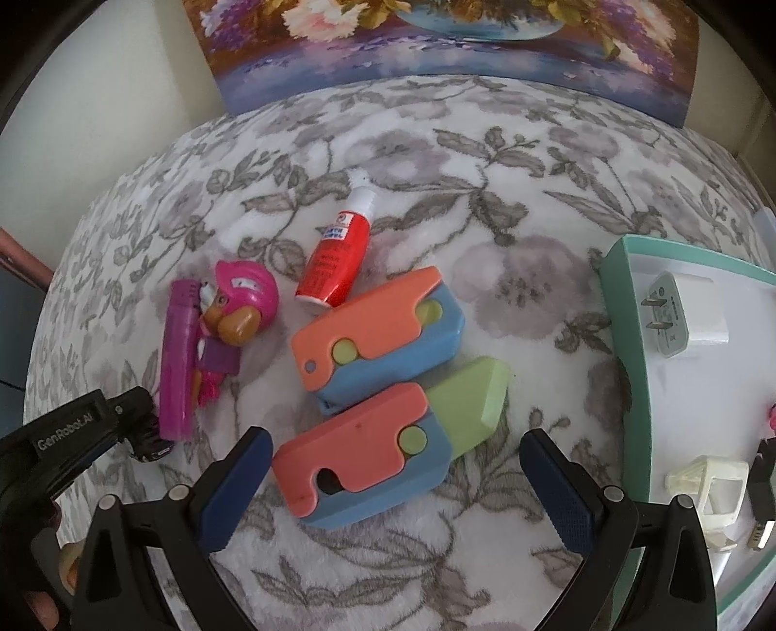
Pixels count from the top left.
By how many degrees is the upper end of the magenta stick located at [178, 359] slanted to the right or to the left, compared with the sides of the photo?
5° to the right
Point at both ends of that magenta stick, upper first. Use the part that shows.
[189, 278] and [176, 442]
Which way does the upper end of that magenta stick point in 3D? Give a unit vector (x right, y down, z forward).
[0.02, -0.97, 0.25]
